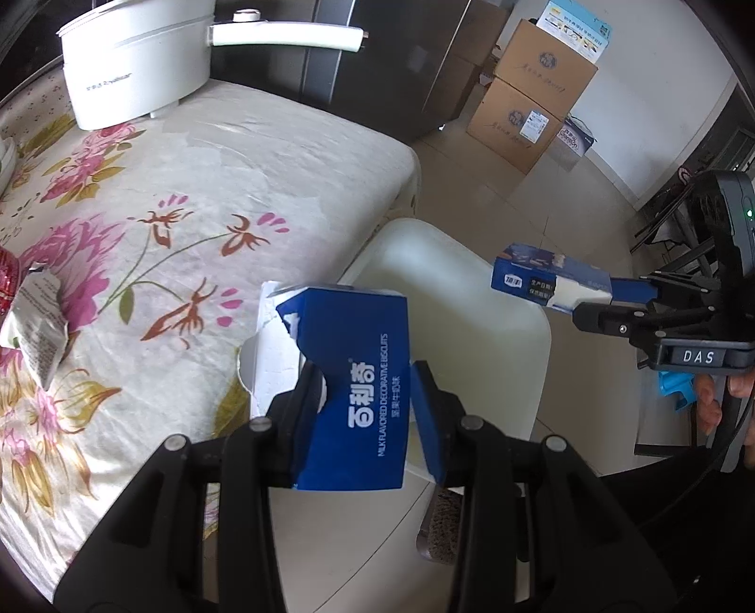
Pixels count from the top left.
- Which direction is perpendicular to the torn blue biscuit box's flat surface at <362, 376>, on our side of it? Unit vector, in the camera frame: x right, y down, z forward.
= [0.23, -0.31, -0.92]
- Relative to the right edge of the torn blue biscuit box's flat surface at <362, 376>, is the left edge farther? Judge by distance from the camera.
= No
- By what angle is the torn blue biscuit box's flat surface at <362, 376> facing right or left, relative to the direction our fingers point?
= Right by 12°
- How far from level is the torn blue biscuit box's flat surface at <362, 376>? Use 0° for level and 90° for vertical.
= 10°
